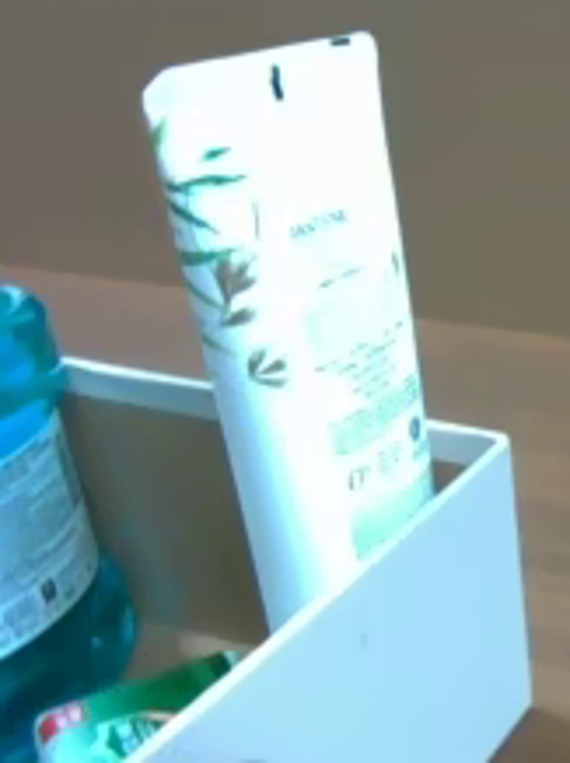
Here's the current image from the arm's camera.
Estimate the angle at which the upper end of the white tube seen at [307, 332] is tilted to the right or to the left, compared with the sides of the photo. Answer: Left by 11°.
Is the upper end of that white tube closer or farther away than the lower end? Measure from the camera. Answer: Closer.
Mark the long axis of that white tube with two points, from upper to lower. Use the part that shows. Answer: [252, 36] and [359, 609]
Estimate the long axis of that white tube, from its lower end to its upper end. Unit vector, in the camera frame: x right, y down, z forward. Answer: x=-0.16, y=-0.93, z=-0.32
